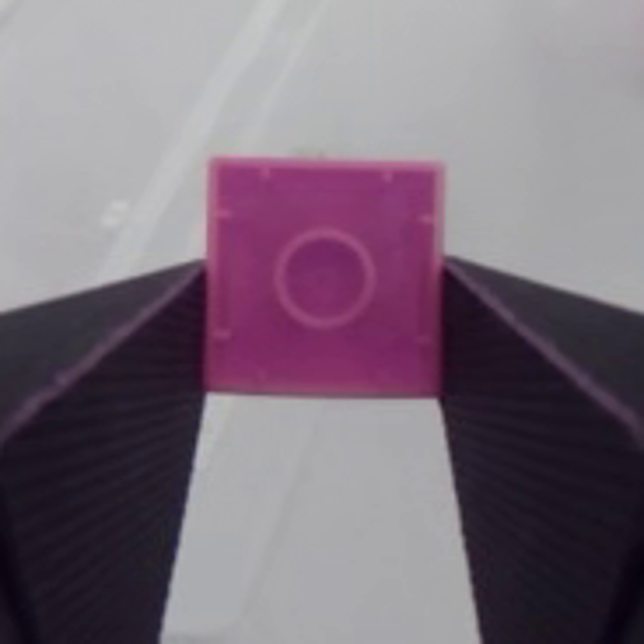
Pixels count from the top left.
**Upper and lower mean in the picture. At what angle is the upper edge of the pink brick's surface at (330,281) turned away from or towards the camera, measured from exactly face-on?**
8° towards

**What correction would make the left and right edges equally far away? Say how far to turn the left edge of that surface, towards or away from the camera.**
0°

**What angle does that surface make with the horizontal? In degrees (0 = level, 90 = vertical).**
42°

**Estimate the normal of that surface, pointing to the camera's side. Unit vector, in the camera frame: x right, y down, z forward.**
x=-0.02, y=0.18, z=-0.98

